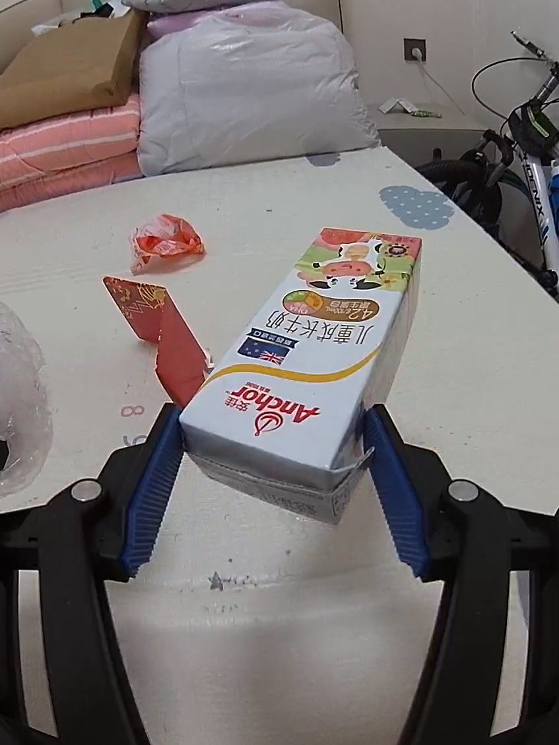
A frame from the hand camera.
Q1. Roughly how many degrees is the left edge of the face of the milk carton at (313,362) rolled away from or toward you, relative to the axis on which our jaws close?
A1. away by 9°

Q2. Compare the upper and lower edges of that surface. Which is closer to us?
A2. lower

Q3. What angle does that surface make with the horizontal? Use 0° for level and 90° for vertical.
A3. 2°

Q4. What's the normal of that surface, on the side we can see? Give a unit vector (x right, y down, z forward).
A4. [-0.14, -0.68, -0.72]

